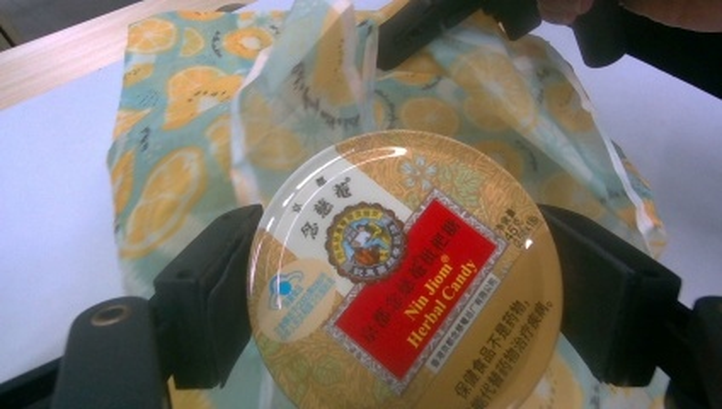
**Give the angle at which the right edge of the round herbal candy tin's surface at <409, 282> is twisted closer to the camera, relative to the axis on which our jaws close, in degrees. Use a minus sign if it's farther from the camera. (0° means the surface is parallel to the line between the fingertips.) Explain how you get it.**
Normal (right, down, forward): [0.10, -0.17, -0.98]
Line between the fingertips: [1.00, 0.01, 0.00]
Result: -6

